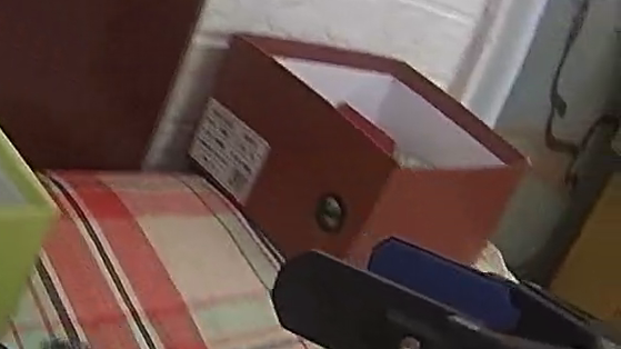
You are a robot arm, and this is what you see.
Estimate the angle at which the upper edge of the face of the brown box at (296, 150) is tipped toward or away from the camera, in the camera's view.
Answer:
0°
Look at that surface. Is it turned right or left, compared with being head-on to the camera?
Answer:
left
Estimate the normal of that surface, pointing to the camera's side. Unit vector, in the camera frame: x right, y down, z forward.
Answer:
x=-0.58, y=0.02, z=-0.82
